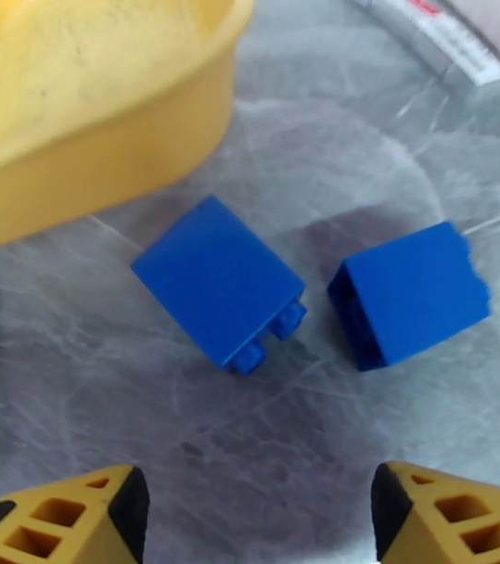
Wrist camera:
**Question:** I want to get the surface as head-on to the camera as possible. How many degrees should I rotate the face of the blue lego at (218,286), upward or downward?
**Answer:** turn it 15 deg down

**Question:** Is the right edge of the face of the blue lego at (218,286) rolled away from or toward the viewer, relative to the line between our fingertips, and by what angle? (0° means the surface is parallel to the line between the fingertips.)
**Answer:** 2 deg toward

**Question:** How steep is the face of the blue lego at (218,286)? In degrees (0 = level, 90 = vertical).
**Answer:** 1 deg

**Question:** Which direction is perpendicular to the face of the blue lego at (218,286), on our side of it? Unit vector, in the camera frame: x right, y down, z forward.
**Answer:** (-0.05, -0.26, -0.96)

